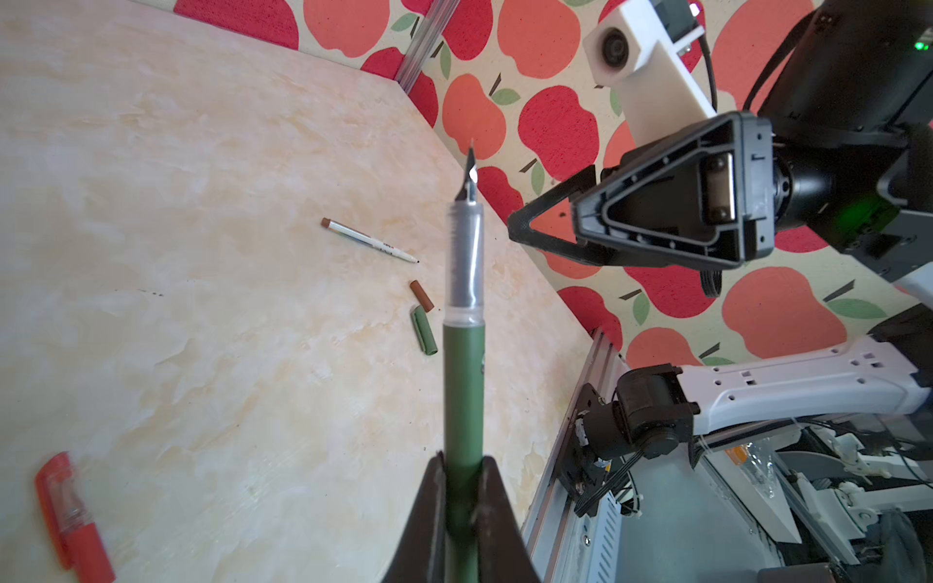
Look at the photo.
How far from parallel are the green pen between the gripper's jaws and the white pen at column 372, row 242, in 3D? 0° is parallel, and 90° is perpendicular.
75 degrees
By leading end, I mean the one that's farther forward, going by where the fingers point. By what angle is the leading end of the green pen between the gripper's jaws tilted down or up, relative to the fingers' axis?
61 degrees up
